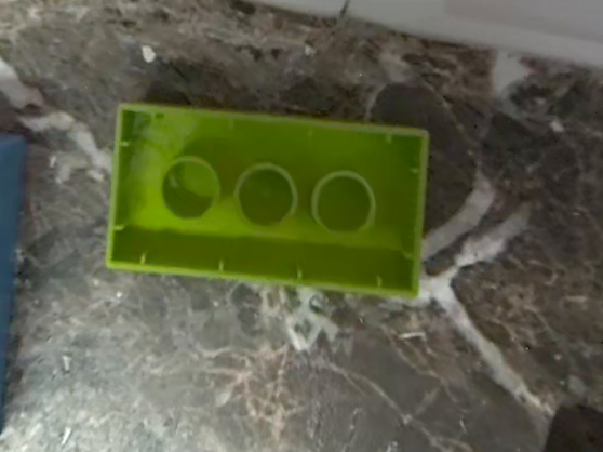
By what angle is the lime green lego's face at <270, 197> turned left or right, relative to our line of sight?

Left by 2 deg.

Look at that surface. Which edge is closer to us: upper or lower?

Upper.

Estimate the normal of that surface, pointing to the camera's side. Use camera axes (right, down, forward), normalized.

[0.01, 0.23, -0.97]

